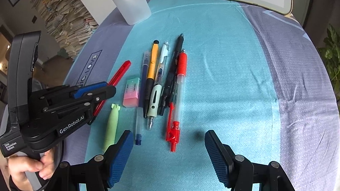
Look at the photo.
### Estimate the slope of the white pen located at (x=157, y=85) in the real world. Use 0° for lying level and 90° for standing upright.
2 degrees

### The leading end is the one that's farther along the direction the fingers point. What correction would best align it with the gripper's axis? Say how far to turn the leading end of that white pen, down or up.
turn it 48 degrees down

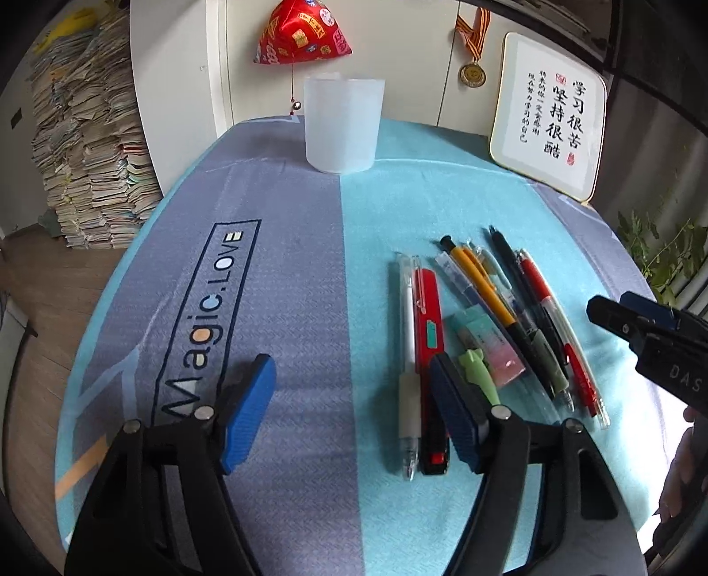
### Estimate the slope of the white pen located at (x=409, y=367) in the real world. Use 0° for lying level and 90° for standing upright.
1 degree

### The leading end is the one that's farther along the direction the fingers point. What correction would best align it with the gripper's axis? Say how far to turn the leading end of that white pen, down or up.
turn it 34 degrees down

